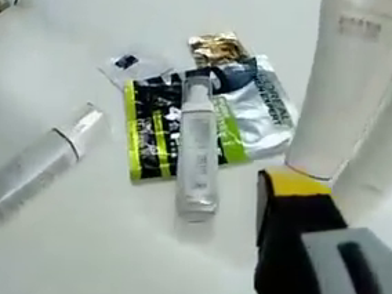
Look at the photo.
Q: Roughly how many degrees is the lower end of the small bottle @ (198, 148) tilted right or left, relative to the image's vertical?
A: 0 deg
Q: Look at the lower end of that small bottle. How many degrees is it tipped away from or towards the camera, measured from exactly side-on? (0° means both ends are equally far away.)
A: Towards by 37 deg
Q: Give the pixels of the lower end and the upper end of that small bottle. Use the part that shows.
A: (195, 220) and (196, 75)
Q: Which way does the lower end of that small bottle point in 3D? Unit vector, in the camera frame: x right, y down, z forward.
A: x=0.01, y=0.82, z=-0.57
